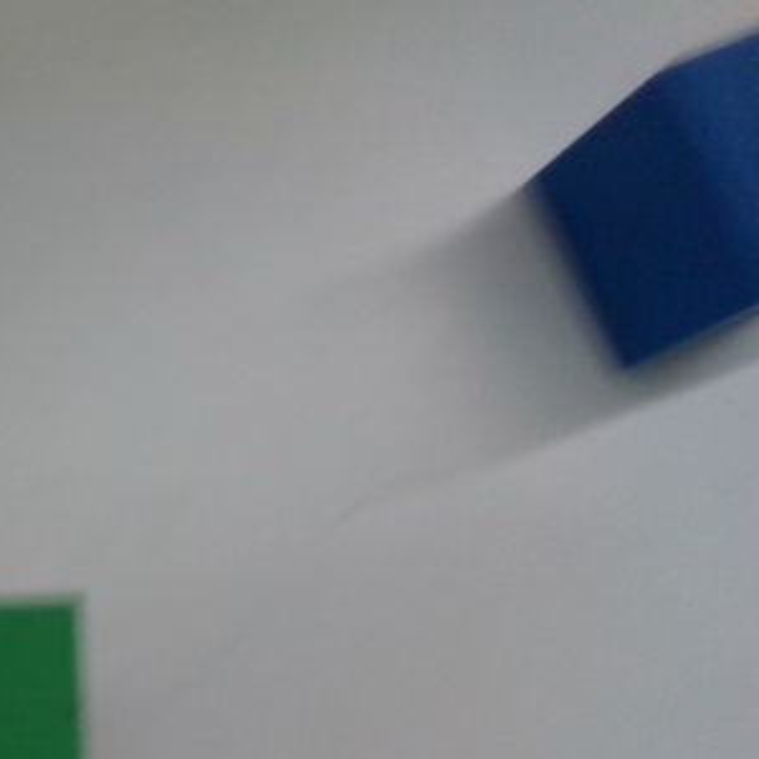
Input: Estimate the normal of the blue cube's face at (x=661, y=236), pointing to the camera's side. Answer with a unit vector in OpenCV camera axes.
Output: x=-0.72, y=0.23, z=-0.66
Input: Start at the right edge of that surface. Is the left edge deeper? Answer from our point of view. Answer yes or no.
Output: Yes.
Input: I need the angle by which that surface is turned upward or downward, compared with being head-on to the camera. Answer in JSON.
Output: {"direction": "down", "degrees": 11}
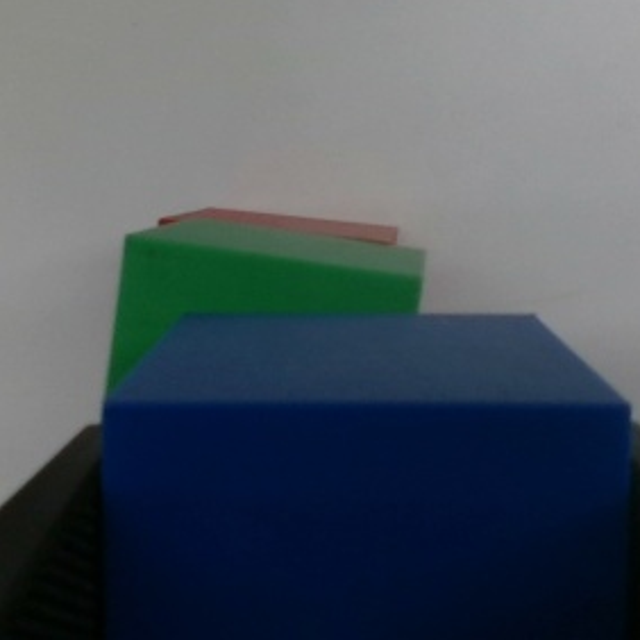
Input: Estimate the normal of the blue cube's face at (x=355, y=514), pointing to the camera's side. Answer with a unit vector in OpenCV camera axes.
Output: x=0.05, y=0.17, z=-0.98
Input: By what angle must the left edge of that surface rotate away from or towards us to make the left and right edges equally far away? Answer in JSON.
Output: {"turn": "away", "degrees": 5}
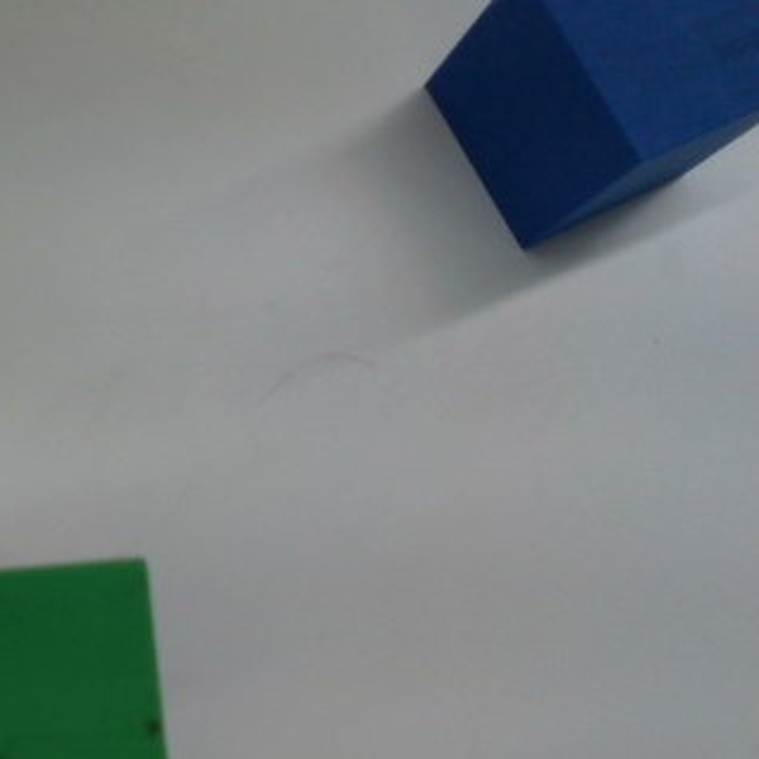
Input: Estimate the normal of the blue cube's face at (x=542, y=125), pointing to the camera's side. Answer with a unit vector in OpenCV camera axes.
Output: x=-0.74, y=0.40, z=-0.54
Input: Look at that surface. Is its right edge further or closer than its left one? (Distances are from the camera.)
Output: Closer.
